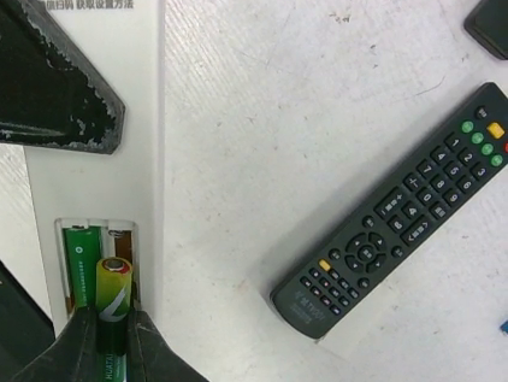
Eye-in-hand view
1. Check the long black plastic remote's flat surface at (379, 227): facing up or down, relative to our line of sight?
down
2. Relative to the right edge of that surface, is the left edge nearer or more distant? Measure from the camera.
nearer
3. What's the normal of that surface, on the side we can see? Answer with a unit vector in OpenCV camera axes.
(0.27, 0.12, -0.96)
